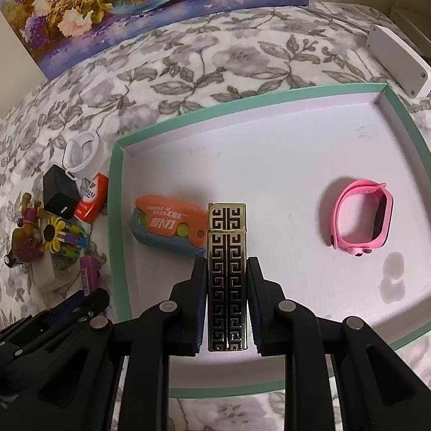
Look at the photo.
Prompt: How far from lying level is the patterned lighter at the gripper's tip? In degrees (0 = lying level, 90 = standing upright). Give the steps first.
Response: Ends: upper (225, 203); lower (229, 351)
Axis, lower to upper (right, down, forward): [-0.02, -0.98, 0.20]
Up: [-0.21, -0.25, -0.95]
Result: 3°.

